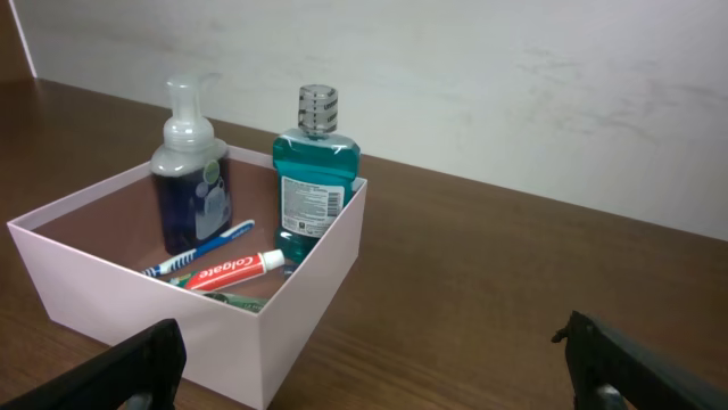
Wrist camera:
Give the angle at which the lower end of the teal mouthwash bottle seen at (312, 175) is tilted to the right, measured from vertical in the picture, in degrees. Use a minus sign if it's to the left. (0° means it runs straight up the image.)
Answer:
-9
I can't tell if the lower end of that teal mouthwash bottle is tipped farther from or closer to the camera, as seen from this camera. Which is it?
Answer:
farther
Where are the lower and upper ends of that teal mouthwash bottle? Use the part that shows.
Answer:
(298, 262) and (326, 86)
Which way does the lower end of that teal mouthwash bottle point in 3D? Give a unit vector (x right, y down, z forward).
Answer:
(-0.21, 0.86, 0.47)
